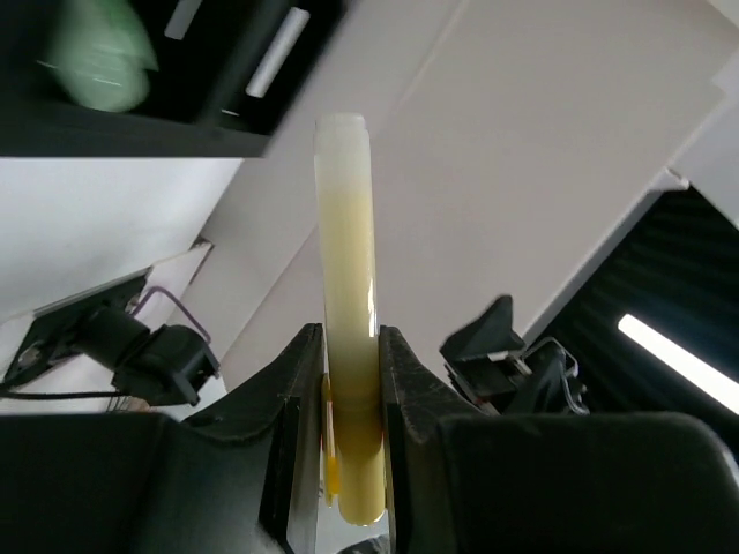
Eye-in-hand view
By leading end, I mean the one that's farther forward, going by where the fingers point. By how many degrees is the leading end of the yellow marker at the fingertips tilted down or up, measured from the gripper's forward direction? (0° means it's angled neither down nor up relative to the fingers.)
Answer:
Up by 51°
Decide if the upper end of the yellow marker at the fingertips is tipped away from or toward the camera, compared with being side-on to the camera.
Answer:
Toward the camera
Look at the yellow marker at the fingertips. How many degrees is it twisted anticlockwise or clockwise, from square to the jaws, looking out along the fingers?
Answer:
Anticlockwise by 2°
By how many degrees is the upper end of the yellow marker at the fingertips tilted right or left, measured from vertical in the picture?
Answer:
Left by 3°
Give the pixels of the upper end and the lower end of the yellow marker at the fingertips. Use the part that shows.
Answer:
343,114 and 362,525
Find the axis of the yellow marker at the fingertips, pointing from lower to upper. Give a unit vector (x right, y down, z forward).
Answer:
[-0.04, -0.98, -0.19]
